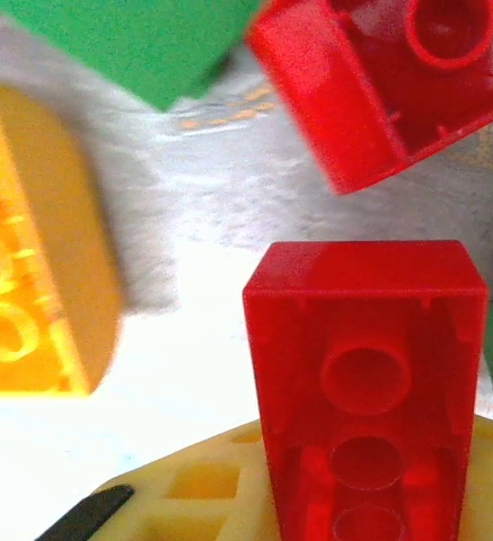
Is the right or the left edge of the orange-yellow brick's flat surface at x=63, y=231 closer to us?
left
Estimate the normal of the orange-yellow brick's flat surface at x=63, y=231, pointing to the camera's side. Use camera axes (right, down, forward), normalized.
x=0.95, y=-0.05, z=-0.30
